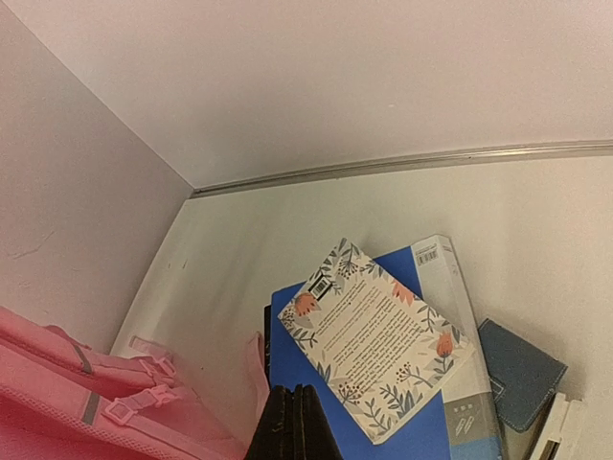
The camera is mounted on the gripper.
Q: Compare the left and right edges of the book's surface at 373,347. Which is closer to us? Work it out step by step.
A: Normal (right, down, forward): [-0.56, -0.48, -0.67]
Result: right
